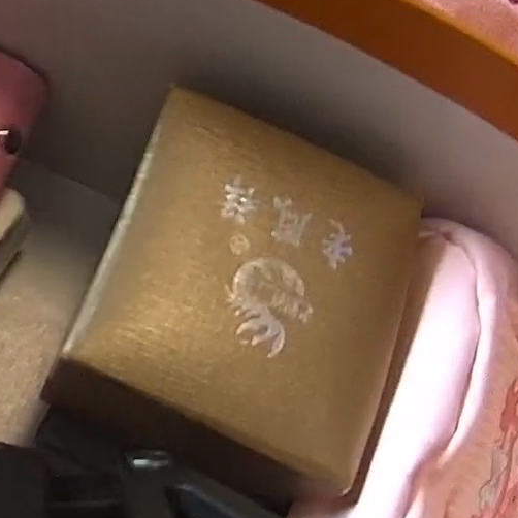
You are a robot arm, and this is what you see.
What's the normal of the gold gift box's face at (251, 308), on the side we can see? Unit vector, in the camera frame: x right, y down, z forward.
(0.29, -0.29, -0.91)

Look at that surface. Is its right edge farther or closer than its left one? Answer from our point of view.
Farther.

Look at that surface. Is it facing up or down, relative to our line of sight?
Up.

